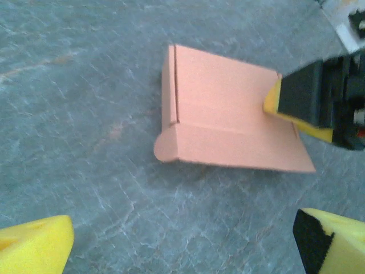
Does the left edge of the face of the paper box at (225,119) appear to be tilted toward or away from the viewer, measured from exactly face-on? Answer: toward the viewer
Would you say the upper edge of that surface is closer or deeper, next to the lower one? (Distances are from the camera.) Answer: deeper
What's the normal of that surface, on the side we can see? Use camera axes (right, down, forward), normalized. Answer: x=0.38, y=-0.44, z=-0.81
